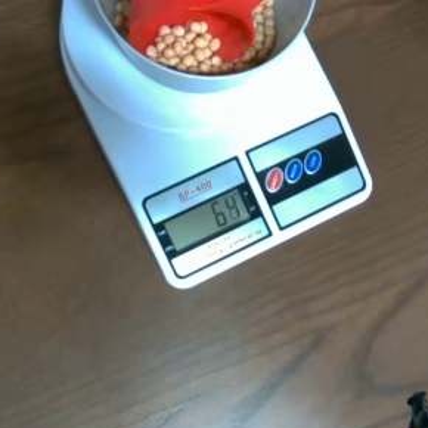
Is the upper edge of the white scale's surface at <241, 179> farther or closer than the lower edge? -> farther
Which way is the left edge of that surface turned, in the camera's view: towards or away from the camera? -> towards
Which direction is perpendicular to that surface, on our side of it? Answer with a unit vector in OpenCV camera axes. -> [0.20, -0.08, -0.98]
